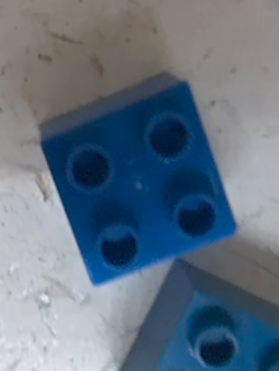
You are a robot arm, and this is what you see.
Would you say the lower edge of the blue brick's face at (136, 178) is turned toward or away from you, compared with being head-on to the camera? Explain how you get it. Normal (right, down, forward): x=0.22, y=0.21, z=-0.95
Result: away
